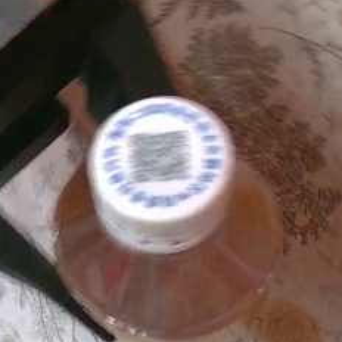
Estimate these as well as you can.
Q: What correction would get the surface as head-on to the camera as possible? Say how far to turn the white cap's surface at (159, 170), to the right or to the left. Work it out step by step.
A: Normal (right, down, forward): (0.01, -0.36, -0.93)
Result: 0 degrees
